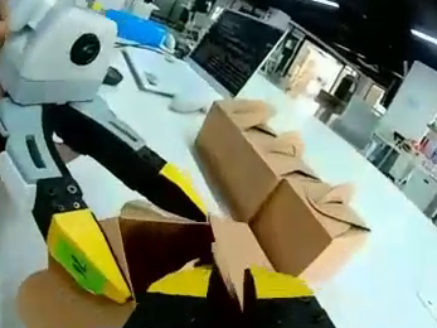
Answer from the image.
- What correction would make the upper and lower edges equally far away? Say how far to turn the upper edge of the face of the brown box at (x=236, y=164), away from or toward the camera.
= Turn it toward the camera by 10°.
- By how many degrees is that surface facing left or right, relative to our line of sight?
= Left by 51°.
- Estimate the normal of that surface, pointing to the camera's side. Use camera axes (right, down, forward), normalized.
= (-0.81, -0.12, -0.57)
